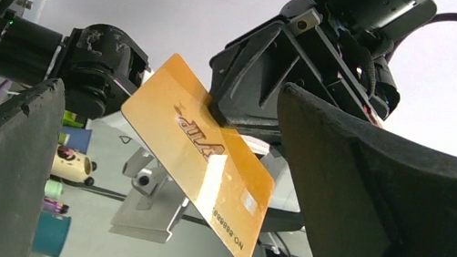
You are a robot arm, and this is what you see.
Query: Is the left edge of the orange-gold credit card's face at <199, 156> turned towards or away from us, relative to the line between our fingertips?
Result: towards us
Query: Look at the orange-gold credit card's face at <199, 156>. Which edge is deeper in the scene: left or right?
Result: the right edge
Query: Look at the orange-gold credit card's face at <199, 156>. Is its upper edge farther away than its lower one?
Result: yes
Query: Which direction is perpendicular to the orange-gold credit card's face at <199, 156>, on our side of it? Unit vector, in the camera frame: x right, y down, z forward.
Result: x=0.75, y=-0.32, z=-0.58
